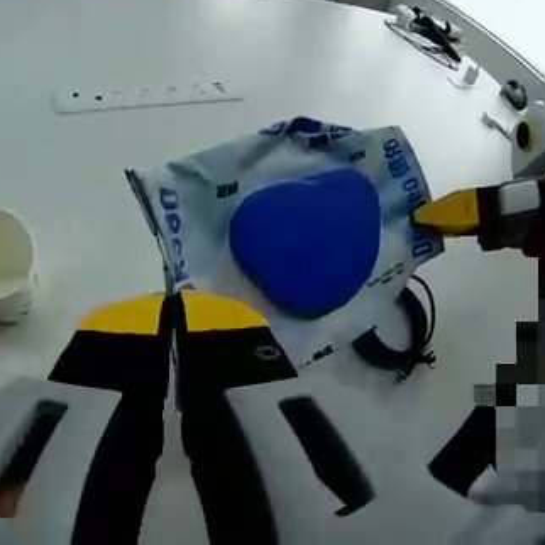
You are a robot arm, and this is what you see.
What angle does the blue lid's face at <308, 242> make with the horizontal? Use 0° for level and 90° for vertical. 29 degrees
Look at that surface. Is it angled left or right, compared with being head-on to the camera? right
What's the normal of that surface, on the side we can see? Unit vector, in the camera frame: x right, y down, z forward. [0.46, 0.01, -0.89]
